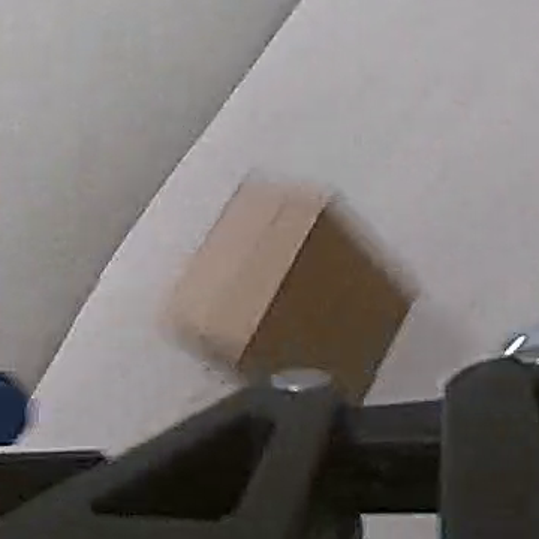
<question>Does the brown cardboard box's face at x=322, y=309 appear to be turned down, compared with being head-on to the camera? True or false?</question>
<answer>true</answer>
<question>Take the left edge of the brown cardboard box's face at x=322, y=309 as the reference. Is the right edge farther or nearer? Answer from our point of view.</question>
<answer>farther</answer>
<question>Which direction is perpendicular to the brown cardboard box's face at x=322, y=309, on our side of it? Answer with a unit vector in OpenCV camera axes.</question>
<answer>[0.60, 0.21, -0.77]</answer>
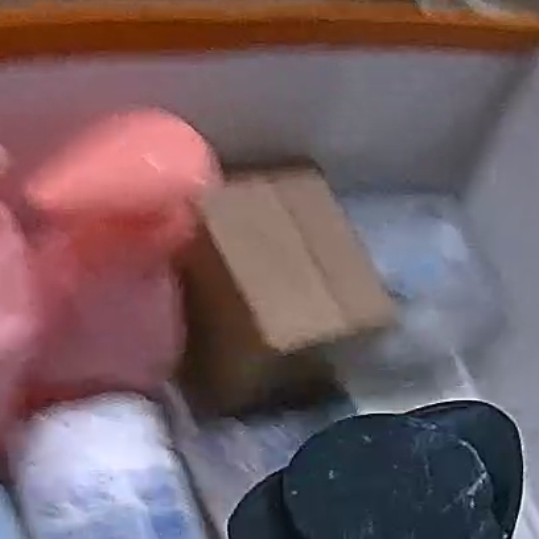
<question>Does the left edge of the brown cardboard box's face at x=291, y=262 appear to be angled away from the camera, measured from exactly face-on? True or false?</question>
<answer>false</answer>
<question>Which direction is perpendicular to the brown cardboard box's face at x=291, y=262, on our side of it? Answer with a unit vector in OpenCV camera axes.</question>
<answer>[0.37, -0.53, -0.76]</answer>
